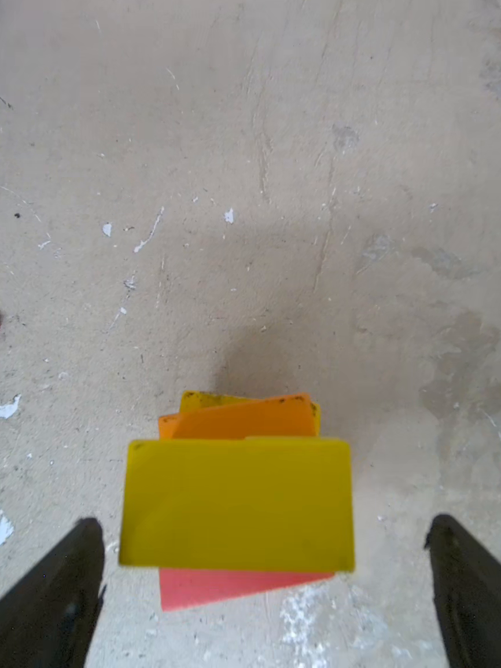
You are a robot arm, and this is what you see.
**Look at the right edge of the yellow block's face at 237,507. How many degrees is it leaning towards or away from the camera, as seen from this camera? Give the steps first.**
Normal (right, down, forward): (-0.06, -0.25, -0.97)
Result: 5 deg towards

